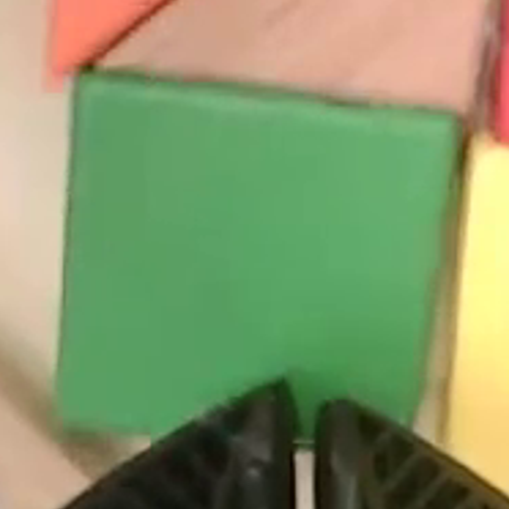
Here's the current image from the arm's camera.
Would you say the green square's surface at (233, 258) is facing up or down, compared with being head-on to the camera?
down

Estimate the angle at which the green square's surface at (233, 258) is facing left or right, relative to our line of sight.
left by 6°

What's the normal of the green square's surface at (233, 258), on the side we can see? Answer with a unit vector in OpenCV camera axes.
[-0.07, 0.36, -0.93]

